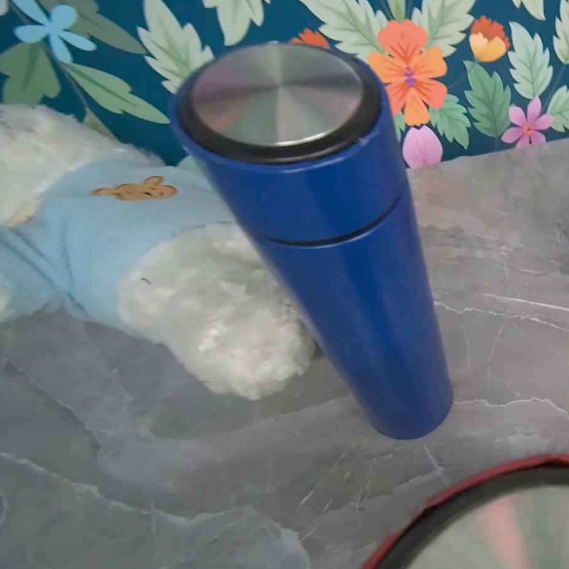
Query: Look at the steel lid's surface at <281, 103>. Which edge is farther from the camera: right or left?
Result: the left edge
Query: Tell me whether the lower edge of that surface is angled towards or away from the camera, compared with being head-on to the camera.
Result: towards the camera
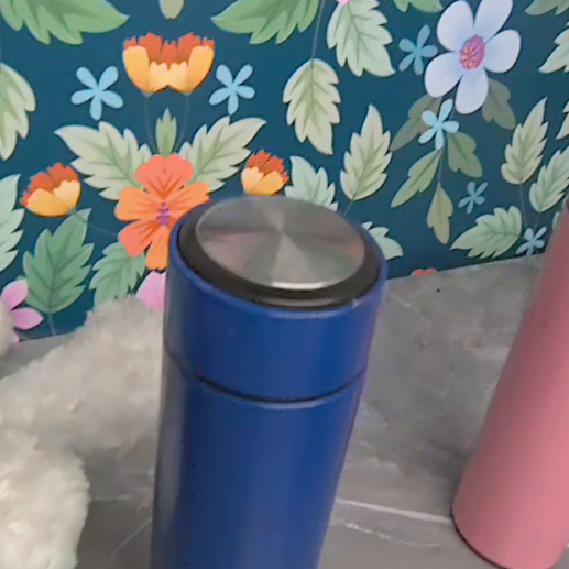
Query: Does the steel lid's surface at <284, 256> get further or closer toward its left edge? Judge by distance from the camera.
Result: closer
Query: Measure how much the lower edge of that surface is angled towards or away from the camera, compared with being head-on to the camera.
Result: 57° towards the camera
